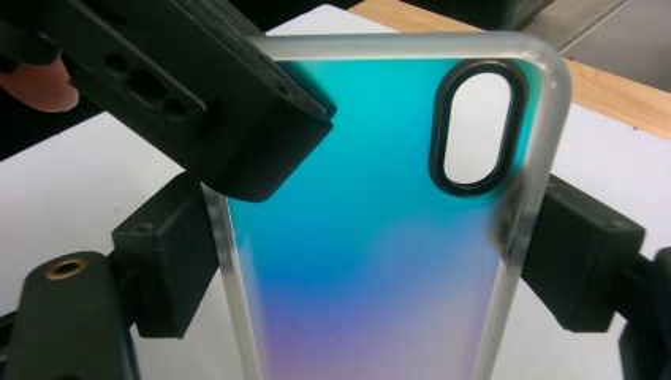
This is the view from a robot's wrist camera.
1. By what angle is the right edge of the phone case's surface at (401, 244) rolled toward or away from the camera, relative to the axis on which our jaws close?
2° toward the camera
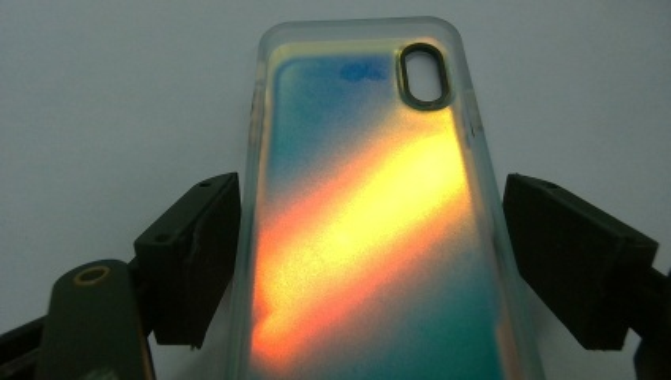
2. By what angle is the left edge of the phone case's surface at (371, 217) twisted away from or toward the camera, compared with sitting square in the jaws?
0°
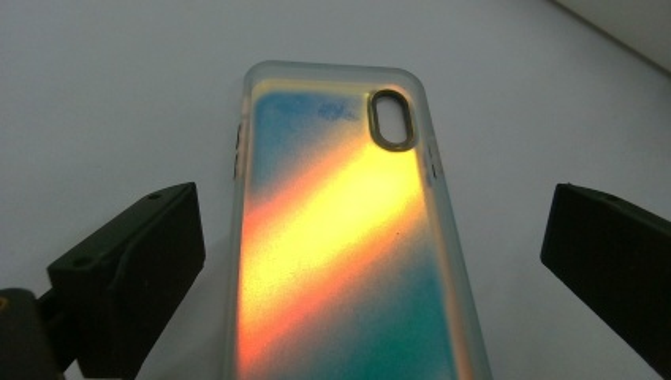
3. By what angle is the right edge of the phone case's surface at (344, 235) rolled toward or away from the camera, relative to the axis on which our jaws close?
8° away from the camera
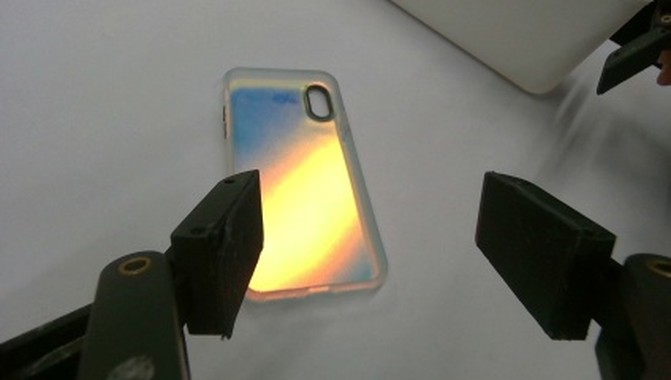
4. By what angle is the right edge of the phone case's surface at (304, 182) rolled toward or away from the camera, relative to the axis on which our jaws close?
14° away from the camera
